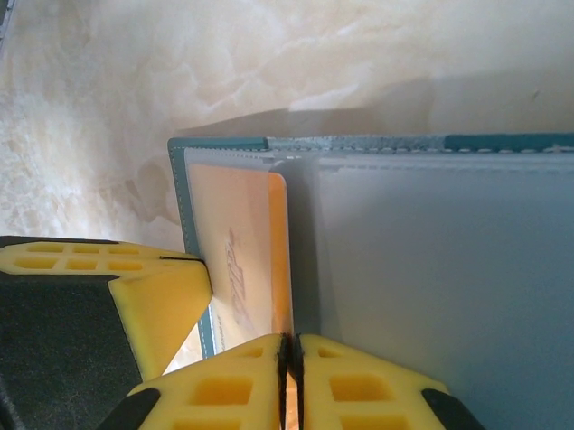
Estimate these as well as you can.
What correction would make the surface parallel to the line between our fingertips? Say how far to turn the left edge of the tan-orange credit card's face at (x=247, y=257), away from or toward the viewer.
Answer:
Turn it toward the viewer by 50°
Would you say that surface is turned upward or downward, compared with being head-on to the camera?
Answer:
Down
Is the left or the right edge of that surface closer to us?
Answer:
Right
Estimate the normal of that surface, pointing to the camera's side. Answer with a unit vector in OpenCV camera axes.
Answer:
x=-0.77, y=0.18, z=-0.61
